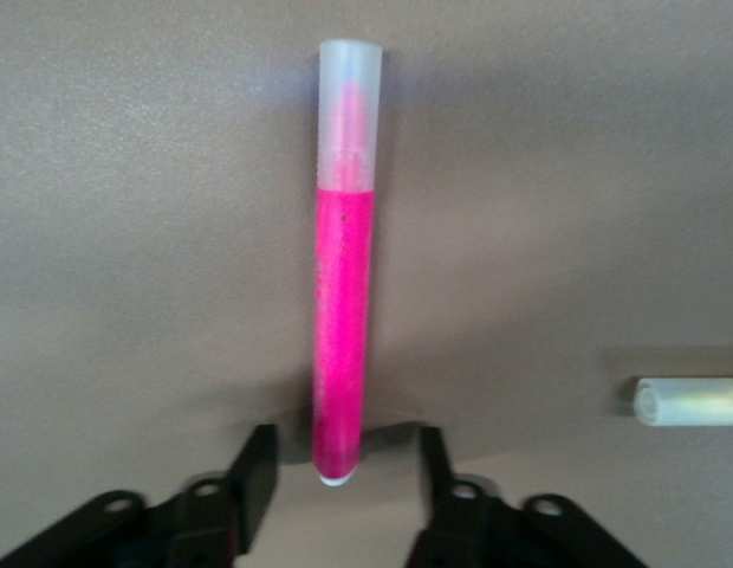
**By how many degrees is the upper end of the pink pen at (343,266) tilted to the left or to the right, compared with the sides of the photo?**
2 deg right.

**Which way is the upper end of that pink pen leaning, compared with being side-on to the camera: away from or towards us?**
Towards.

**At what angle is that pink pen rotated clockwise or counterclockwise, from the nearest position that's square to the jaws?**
4 deg CW.

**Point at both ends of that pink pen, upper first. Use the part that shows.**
(351,40) and (335,485)

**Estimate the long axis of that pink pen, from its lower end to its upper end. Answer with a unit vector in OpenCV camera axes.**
[0.05, -0.95, -0.32]

